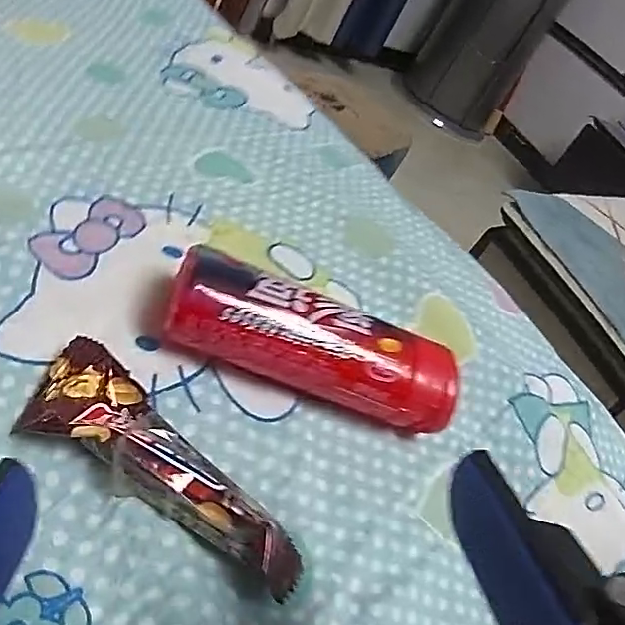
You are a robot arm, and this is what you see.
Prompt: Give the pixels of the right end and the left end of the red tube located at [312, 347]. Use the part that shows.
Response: [456, 409] and [169, 284]

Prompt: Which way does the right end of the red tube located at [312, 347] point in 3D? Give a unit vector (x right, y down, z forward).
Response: x=0.87, y=0.39, z=0.29

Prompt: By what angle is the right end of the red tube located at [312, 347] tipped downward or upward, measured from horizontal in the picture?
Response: downward by 24°

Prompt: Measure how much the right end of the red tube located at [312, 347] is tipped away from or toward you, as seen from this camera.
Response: away from me by 19°

